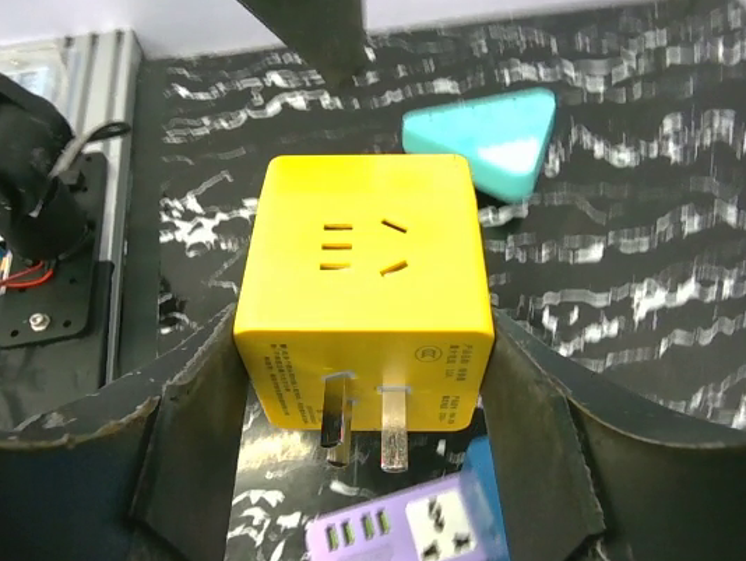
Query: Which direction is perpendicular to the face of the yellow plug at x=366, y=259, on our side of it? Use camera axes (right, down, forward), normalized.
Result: x=-0.02, y=-0.59, z=-0.81
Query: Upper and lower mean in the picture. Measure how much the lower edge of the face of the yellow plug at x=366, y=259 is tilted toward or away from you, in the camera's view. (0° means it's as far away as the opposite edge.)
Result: toward by 38 degrees
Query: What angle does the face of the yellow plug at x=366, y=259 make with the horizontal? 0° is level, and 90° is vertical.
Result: 5 degrees
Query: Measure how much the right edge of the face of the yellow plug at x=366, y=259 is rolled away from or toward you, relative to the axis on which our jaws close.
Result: toward by 1 degree
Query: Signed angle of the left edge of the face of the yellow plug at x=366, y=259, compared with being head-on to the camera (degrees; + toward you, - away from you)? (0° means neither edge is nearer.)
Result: -2
